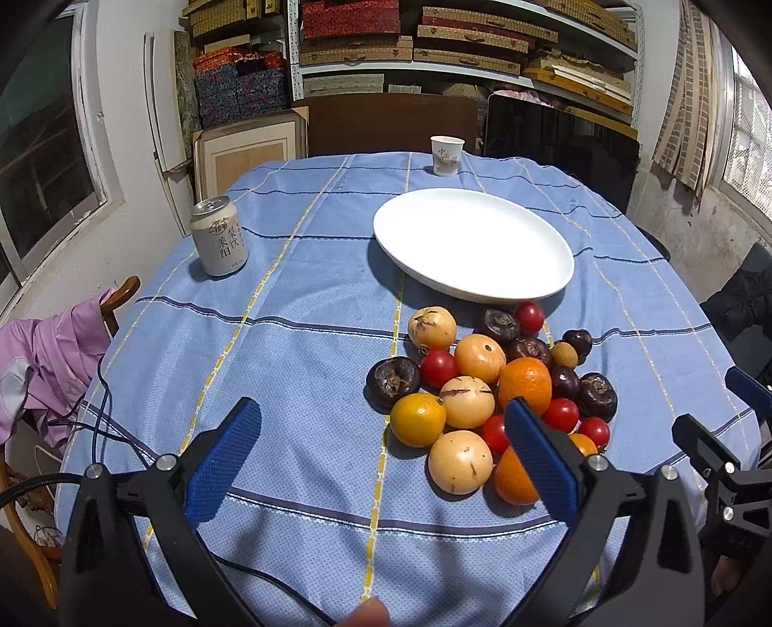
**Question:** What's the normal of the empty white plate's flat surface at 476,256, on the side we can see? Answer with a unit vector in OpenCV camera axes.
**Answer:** x=0.01, y=-0.70, z=-0.72

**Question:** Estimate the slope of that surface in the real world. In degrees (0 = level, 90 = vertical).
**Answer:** 2 deg

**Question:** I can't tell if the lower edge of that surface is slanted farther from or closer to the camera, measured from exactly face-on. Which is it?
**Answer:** closer

